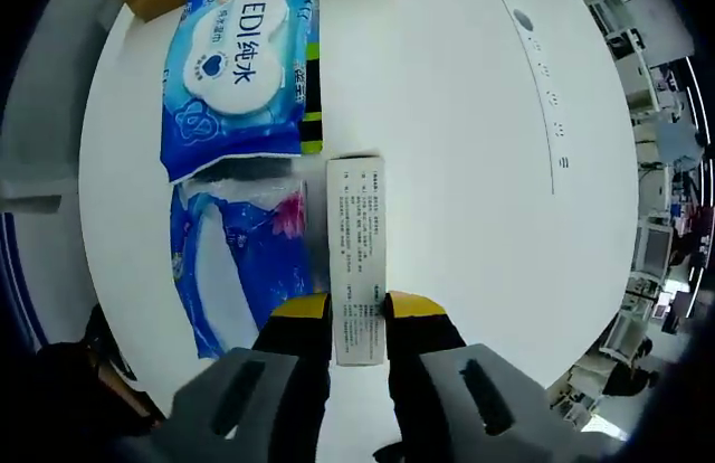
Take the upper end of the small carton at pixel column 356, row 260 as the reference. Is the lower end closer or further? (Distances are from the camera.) further
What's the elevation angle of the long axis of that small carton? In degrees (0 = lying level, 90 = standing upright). 5 deg
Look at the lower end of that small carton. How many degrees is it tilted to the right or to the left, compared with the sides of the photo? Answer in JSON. {"direction": "none", "degrees": 0}
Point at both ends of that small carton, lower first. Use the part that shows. column 357, row 366 and column 356, row 153
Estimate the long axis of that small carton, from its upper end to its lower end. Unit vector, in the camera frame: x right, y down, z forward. x=0.00, y=1.00, z=0.09
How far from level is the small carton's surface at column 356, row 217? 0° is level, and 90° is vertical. 11 deg
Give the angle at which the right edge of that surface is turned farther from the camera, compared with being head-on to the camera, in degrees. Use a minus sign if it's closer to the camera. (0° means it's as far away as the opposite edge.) -3
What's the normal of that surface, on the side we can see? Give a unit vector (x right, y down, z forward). x=-0.04, y=0.16, z=-0.99
